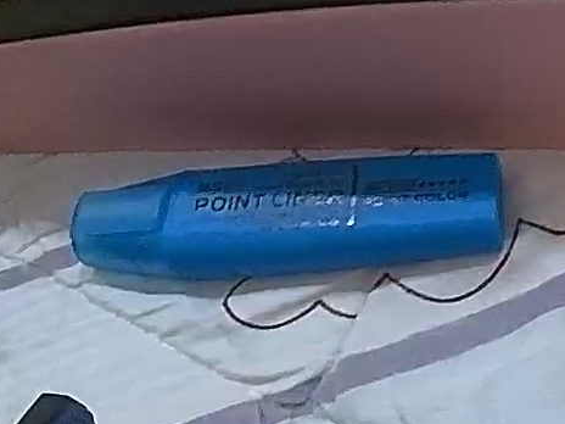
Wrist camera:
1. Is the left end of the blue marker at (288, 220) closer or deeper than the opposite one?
Deeper.
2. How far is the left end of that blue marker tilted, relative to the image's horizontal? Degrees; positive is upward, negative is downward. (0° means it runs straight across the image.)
-5
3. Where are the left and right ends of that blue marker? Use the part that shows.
(70, 240) and (506, 200)
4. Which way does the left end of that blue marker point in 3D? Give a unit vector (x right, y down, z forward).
(-0.94, 0.09, 0.33)
